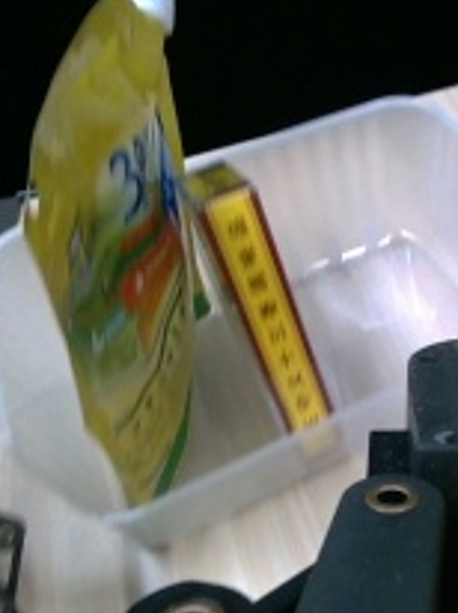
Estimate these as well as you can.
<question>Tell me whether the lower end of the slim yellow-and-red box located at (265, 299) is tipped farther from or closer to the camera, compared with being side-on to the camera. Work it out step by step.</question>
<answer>Ends: lower (315, 425); upper (214, 167)
Axis, upper to lower (right, down, forward): [0.35, 0.85, 0.40]
Result: farther</answer>
